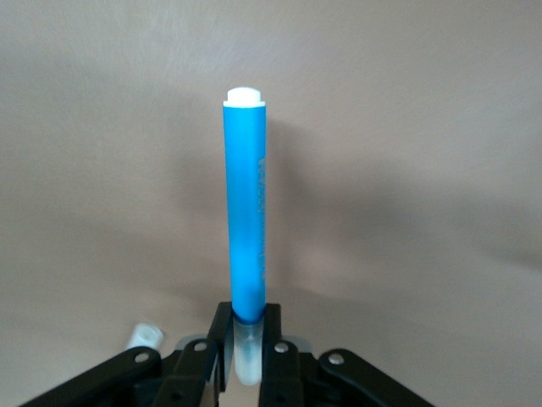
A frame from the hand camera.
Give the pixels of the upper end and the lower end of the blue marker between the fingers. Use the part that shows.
(245, 87) and (250, 383)
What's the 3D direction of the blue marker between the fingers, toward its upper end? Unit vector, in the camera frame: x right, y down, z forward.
[0.02, -0.91, -0.42]
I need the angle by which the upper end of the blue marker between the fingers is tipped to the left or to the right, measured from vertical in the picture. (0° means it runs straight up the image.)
Left by 1 degree
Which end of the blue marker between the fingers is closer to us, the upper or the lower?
Upper
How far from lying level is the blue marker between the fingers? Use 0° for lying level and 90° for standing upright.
10 degrees
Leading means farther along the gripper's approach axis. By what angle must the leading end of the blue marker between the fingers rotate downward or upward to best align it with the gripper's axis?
Turn it up by 72 degrees
